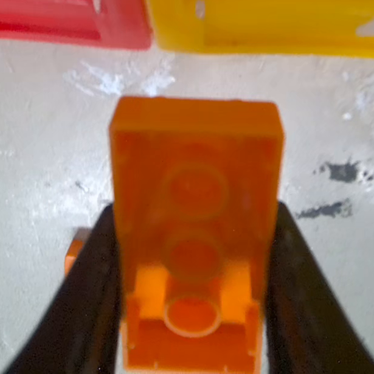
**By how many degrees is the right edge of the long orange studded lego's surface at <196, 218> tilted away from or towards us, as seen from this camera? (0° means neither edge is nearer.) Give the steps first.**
Normal (right, down, forward): x=-0.04, y=0.64, z=-0.76
Result: Towards us by 2 deg

